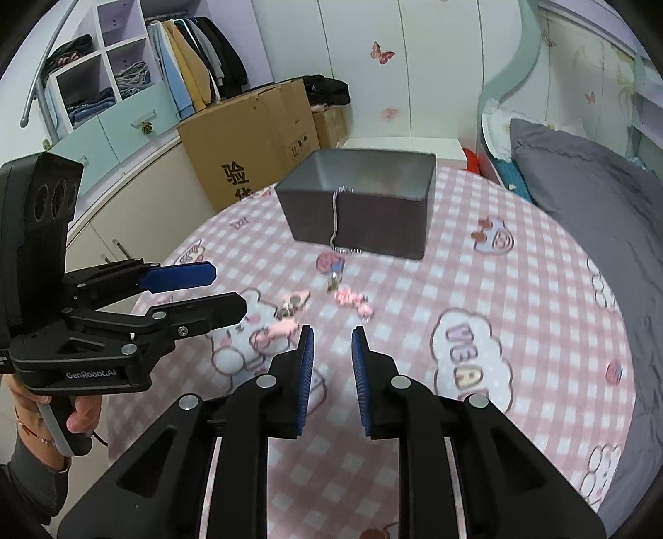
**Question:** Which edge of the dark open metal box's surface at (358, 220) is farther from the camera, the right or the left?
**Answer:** left

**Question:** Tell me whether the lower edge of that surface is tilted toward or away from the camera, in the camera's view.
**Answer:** away

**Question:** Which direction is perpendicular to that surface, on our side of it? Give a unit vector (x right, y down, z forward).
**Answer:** (-0.39, 0.73, -0.56)

